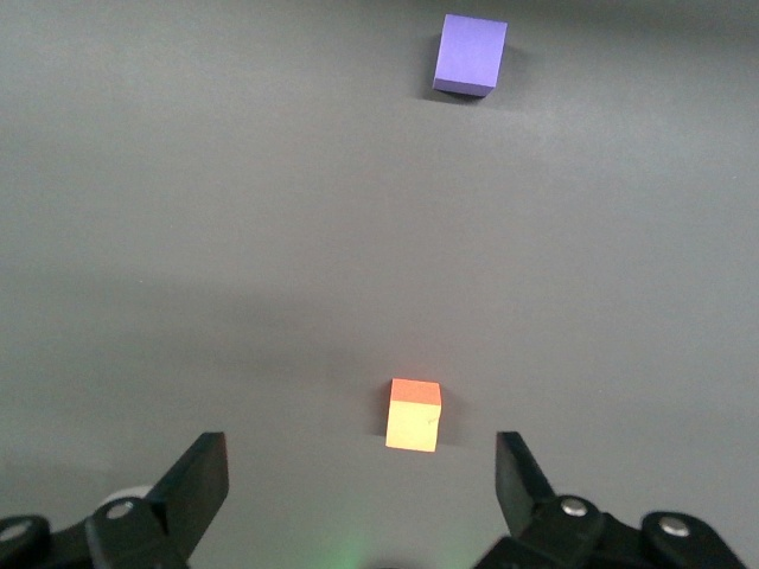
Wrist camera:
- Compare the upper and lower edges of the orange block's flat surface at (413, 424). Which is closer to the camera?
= upper
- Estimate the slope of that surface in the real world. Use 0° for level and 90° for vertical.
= 1°
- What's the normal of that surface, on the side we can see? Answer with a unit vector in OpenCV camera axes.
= x=-0.05, y=0.22, z=-0.97
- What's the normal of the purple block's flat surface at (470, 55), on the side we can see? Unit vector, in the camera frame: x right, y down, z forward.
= x=-0.10, y=0.19, z=-0.98
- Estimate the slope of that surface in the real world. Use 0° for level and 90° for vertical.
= 2°
